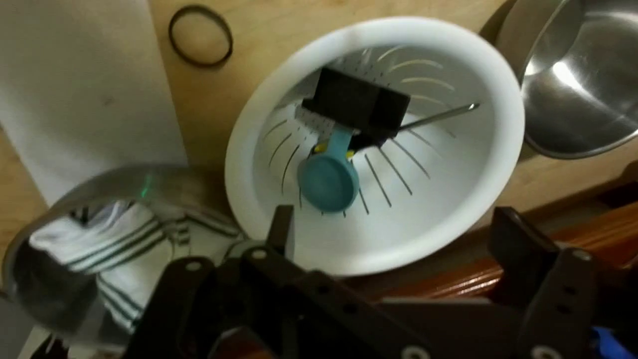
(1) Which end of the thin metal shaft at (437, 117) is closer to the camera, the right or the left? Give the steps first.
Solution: Ends: left (398, 129); right (479, 104)
Axis, right to left (right, down, forward): x=-0.75, y=0.19, z=0.64
Result: the right end
